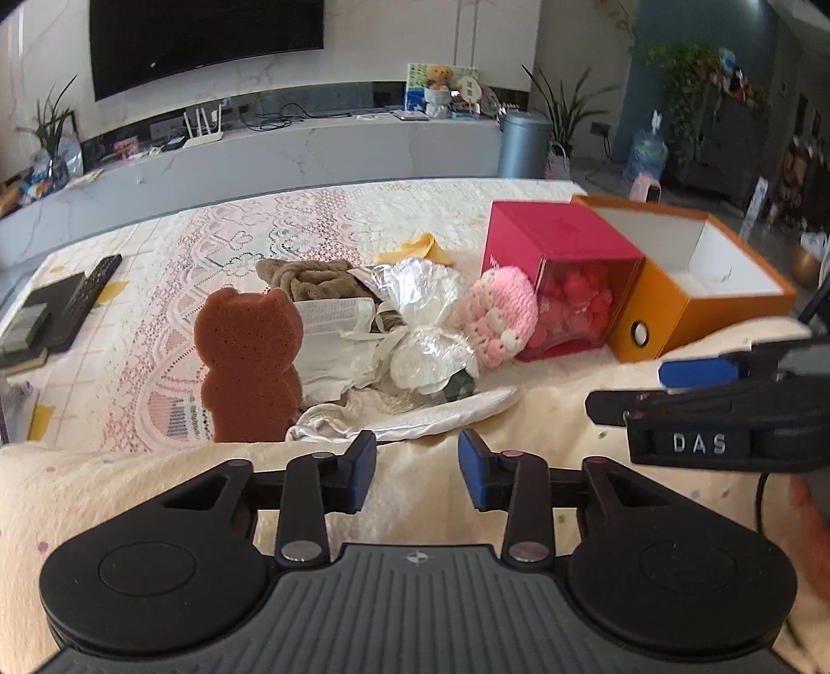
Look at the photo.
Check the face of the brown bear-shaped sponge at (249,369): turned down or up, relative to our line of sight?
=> Down
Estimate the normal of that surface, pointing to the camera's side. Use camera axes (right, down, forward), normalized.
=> x=0.22, y=0.29, z=-0.93
